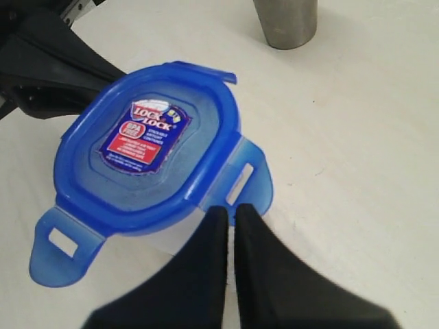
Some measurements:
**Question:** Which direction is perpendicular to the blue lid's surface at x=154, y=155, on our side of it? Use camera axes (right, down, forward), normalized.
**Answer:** [-0.29, -0.47, -0.84]

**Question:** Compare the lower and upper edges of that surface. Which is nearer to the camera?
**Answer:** the lower edge

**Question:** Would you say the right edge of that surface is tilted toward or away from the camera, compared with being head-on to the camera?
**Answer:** toward the camera

